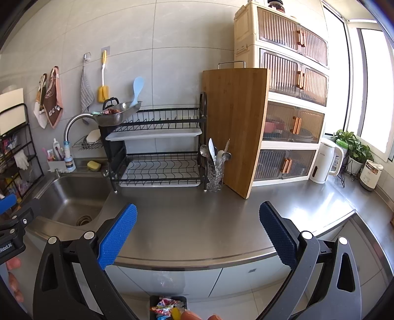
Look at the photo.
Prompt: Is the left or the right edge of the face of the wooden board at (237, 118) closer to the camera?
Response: right

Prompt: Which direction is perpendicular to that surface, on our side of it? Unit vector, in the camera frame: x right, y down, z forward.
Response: (-0.84, 0.23, -0.49)

